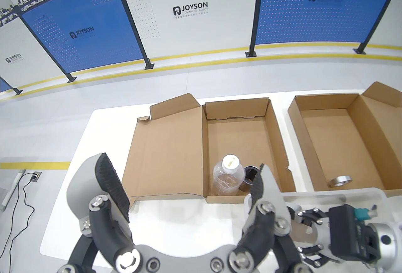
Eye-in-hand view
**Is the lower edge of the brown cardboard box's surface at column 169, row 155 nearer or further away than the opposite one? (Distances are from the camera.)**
Nearer

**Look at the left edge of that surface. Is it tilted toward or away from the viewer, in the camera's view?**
Away from the viewer

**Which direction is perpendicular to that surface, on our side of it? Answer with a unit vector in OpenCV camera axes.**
x=-0.32, y=-0.55, z=-0.77

